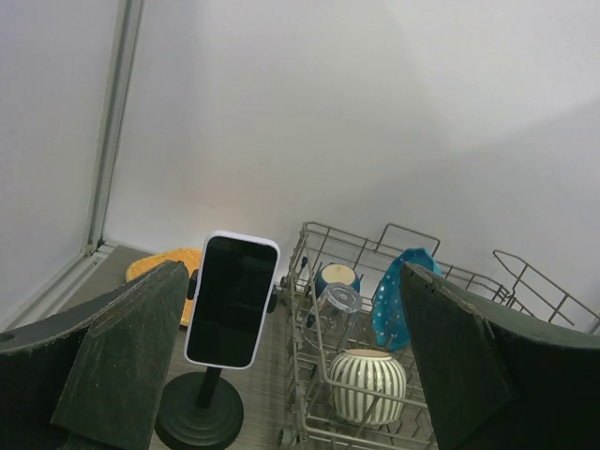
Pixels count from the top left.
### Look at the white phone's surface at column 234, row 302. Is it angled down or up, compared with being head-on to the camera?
down

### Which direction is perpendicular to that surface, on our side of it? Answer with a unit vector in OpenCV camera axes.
x=0.14, y=0.31, z=-0.94

